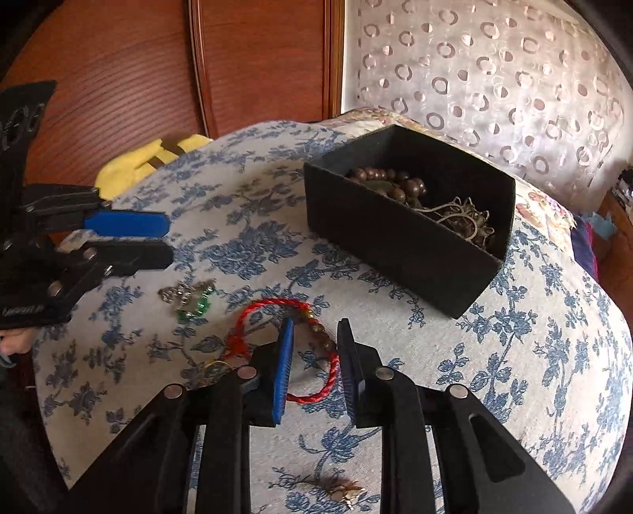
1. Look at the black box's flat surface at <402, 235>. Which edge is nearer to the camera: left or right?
right
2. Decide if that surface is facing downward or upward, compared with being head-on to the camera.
down
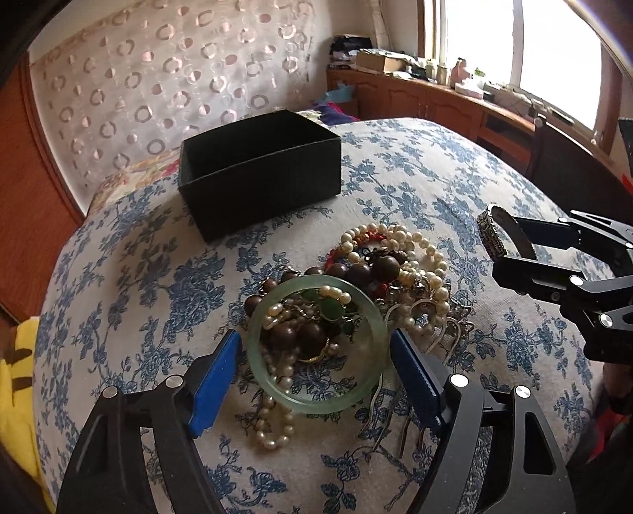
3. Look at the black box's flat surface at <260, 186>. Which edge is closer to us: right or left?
left
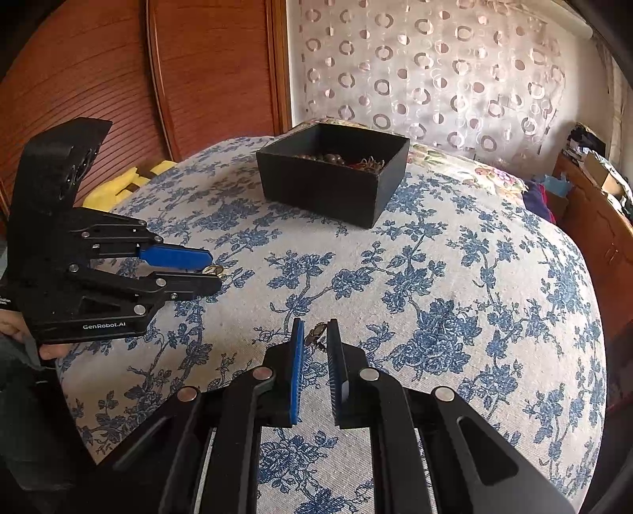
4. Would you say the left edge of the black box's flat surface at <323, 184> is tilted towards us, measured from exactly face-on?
no
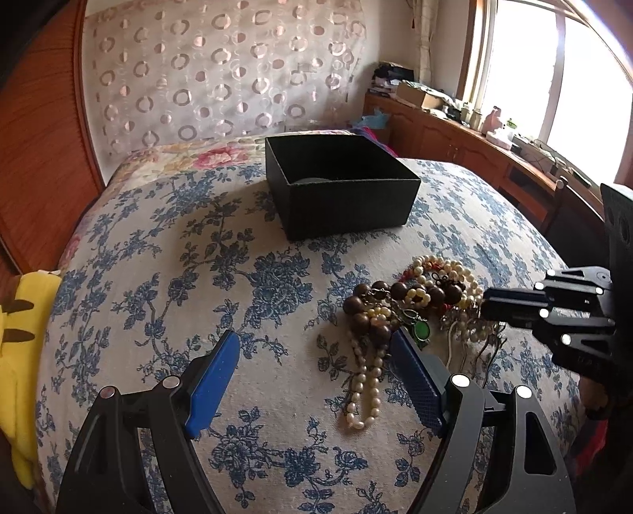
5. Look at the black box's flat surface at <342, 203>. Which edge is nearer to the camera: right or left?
left
